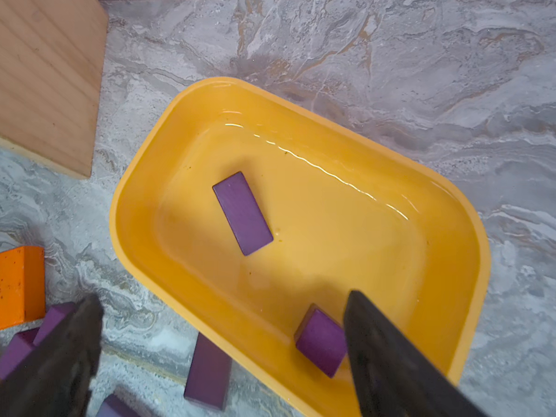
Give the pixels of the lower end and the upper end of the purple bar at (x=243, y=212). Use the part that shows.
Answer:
(x=259, y=249) and (x=227, y=177)
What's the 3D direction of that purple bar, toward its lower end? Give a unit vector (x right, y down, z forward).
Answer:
[0.43, 0.89, 0.10]
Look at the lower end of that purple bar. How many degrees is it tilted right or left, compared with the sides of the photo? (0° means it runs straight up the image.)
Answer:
24 deg right.
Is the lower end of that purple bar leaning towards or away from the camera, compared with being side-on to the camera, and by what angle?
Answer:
4 deg away from the camera.
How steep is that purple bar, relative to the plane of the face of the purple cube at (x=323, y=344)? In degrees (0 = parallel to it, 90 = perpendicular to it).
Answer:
13 deg.
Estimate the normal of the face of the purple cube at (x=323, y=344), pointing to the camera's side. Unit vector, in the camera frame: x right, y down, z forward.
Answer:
[-0.03, -0.13, -0.99]
